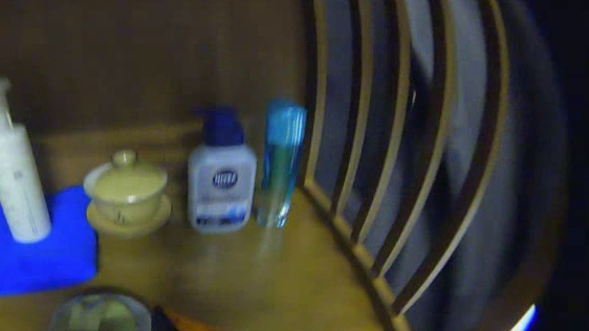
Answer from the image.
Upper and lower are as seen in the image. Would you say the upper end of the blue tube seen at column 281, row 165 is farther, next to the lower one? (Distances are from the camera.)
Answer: No
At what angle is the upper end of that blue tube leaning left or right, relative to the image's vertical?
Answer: Right by 8 degrees
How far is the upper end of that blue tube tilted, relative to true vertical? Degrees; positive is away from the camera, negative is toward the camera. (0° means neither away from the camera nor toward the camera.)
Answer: -2
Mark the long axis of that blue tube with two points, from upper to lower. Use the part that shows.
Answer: column 287, row 101 and column 269, row 228
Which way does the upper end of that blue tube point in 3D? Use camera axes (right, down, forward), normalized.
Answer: (0.14, -0.84, -0.52)
